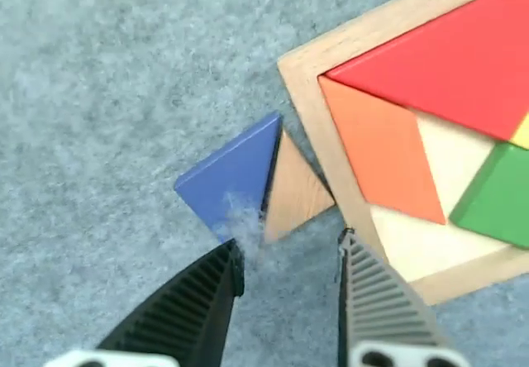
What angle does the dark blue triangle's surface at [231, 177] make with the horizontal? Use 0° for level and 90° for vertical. 4°
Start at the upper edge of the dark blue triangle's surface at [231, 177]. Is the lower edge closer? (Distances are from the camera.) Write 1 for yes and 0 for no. 0
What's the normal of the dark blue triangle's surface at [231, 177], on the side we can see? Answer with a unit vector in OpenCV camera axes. [-0.02, 0.36, -0.93]
